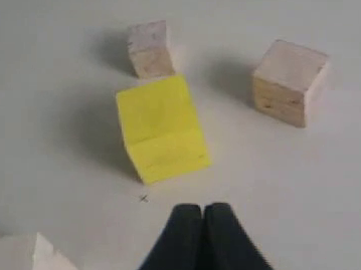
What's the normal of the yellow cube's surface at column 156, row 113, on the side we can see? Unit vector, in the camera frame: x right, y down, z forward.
x=-0.18, y=-0.57, z=-0.80
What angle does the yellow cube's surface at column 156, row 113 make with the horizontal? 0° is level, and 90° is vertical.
1°
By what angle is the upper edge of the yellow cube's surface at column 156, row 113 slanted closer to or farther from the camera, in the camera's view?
39° farther
